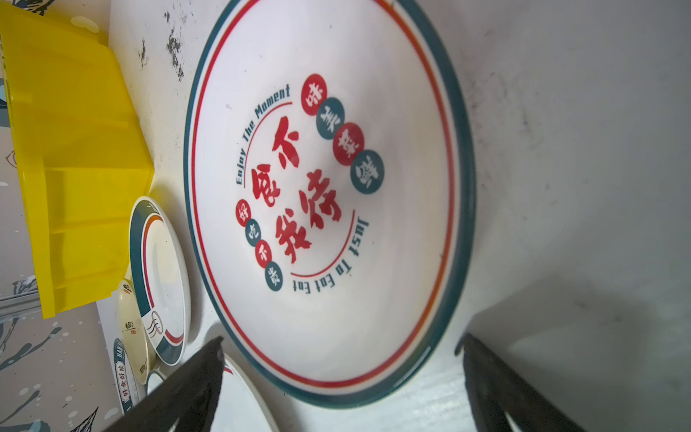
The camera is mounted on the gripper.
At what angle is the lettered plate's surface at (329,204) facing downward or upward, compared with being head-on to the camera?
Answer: down by 6 degrees
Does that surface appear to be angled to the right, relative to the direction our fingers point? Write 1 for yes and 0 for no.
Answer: 0
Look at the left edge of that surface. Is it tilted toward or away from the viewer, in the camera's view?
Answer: away
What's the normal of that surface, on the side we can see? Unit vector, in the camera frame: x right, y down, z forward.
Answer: x=-0.57, y=0.11, z=-0.81
